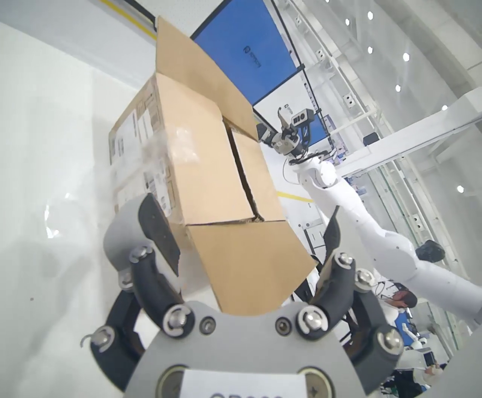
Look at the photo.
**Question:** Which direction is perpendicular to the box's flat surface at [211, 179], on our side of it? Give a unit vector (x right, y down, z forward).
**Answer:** x=0.73, y=-0.39, z=-0.56

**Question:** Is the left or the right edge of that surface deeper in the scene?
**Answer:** the right edge

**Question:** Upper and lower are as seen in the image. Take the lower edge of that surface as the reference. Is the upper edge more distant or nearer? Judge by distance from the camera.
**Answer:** more distant

